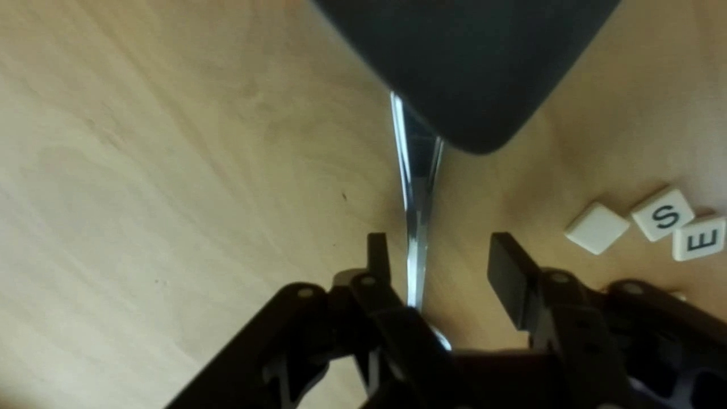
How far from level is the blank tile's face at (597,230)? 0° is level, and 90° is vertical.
2°

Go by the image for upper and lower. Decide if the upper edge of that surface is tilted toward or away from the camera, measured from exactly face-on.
Toward the camera

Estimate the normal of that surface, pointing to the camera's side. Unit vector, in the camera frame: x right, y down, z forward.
(-0.03, 0.45, -0.89)

